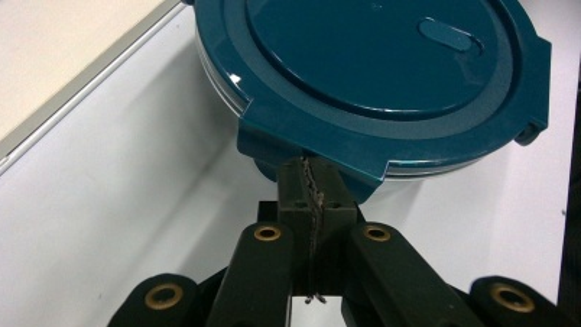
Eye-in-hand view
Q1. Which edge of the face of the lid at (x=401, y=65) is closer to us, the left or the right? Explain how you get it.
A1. Normal (right, down, forward): x=0.13, y=-0.41, z=-0.90
Result: Left

